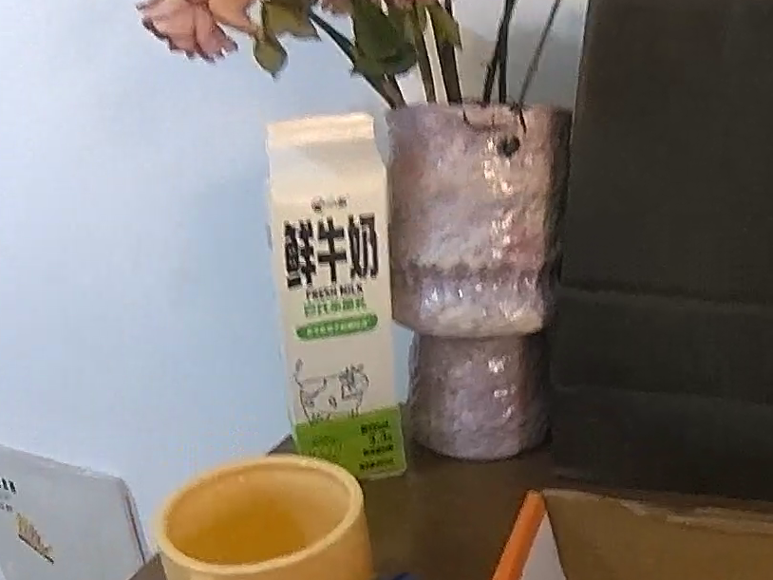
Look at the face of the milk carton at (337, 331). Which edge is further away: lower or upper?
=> Lower
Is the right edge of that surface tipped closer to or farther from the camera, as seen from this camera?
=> Farther
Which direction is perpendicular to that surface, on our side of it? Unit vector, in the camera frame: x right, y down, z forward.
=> x=0.21, y=0.20, z=-0.96
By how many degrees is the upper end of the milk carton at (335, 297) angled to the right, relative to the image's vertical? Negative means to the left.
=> -3
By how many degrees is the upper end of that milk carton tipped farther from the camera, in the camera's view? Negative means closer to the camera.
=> -11
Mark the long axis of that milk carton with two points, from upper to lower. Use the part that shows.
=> (332, 115) and (351, 479)
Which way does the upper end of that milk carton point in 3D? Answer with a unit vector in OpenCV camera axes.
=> x=-0.05, y=-0.98, z=-0.18
